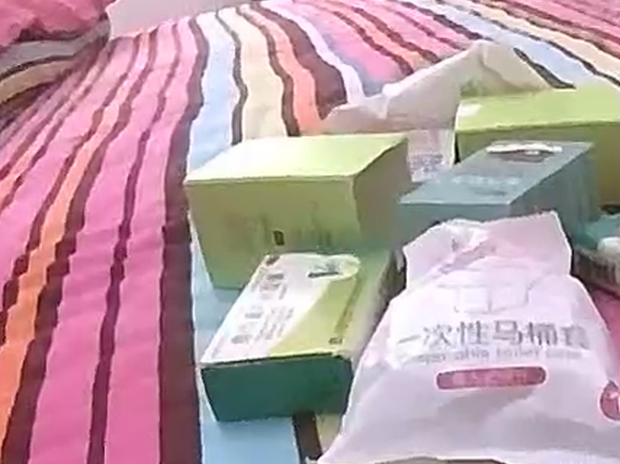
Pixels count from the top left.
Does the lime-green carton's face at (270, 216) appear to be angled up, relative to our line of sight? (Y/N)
N

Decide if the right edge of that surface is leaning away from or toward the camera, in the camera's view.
Toward.

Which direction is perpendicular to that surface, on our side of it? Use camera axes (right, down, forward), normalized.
x=-0.55, y=0.36, z=-0.75

